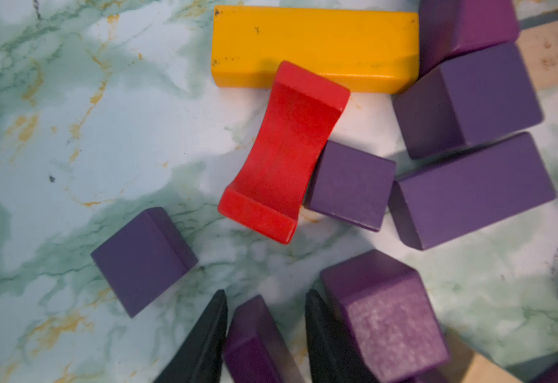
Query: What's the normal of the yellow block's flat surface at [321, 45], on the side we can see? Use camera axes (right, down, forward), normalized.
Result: (0.07, 0.01, -1.00)
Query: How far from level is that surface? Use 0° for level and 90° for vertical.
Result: 1 deg
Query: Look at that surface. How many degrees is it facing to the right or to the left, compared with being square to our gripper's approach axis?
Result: 1 deg left
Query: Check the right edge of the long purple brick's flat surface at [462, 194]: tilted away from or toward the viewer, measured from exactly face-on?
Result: away
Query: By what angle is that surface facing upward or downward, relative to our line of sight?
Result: 1 deg down
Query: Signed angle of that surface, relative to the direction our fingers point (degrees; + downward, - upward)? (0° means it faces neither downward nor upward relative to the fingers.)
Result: -29
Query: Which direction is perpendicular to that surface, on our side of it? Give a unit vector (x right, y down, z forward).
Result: (0.08, 0.01, -1.00)
